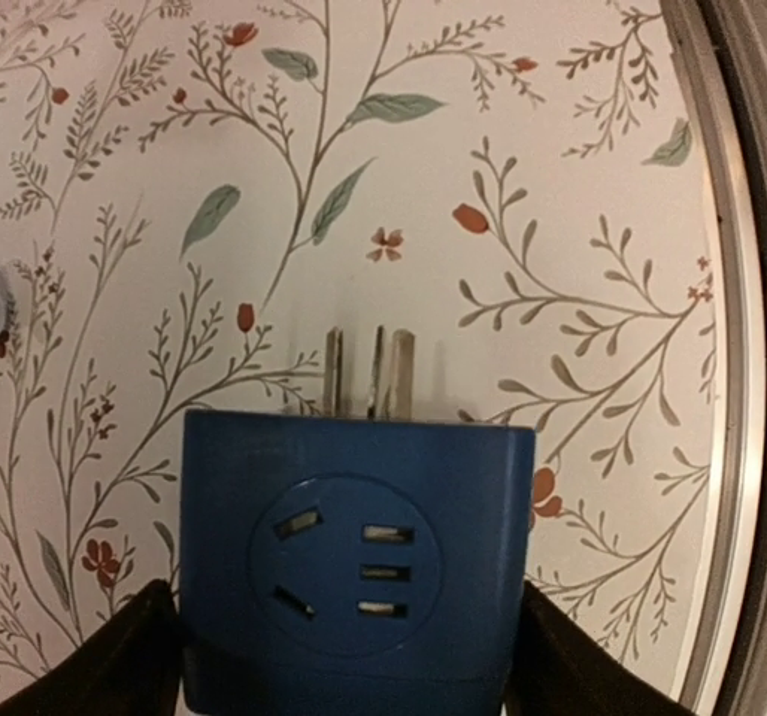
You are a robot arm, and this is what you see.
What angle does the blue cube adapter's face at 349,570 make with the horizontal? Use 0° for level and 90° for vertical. 0 degrees
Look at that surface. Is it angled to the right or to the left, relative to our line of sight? to the left
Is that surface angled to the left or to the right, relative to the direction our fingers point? to the left
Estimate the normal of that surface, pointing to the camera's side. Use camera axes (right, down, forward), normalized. x=-0.07, y=-0.11, z=-0.99
